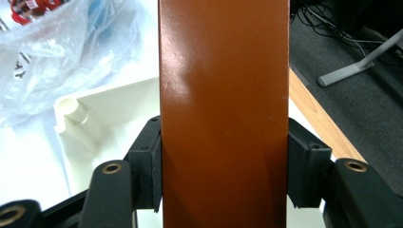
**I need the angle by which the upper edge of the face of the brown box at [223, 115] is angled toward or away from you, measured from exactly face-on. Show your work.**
Normal (right, down, forward): (0.00, 0.06, -1.00)
Result: Toward me by 4 degrees.

